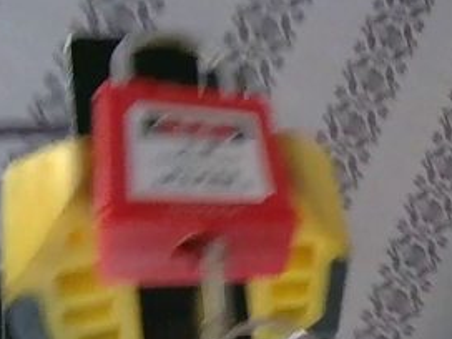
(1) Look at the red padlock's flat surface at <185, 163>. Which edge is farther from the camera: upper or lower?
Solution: the upper edge
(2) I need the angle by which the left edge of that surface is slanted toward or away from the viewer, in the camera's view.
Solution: toward the viewer by 7 degrees
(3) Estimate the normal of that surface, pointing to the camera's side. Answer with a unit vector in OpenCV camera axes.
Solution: x=0.12, y=-0.73, z=-0.67
